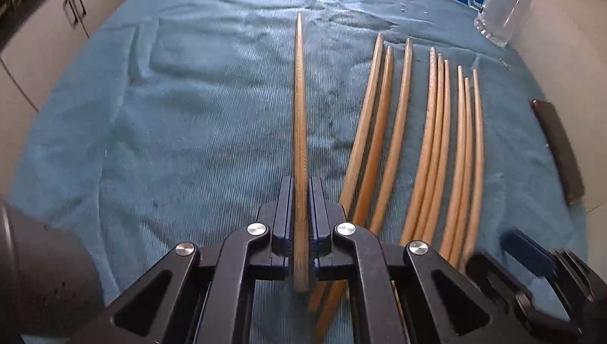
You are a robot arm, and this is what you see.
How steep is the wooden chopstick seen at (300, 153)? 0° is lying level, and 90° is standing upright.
1 degree

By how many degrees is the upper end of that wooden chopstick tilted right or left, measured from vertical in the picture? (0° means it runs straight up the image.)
1 degree left

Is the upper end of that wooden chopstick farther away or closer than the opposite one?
farther away

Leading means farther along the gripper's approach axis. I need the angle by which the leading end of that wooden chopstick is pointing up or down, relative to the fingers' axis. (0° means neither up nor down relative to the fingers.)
40 degrees up

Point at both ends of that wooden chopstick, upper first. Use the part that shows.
(299, 13) and (301, 291)

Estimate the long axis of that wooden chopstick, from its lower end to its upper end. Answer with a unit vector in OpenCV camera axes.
(-0.02, -0.92, 0.39)

